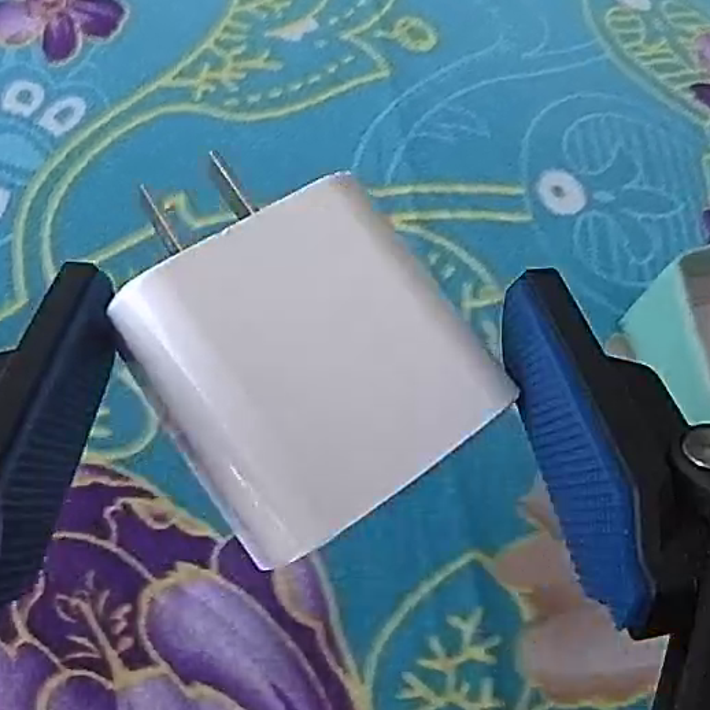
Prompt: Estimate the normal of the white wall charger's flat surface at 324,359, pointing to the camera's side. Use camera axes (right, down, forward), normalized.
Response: (0.23, -0.24, -0.94)

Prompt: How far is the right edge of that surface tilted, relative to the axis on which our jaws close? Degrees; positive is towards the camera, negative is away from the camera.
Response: -9

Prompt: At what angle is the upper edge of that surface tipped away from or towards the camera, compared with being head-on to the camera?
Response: Away by 14°.

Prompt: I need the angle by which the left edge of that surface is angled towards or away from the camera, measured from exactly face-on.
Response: Towards by 12°.

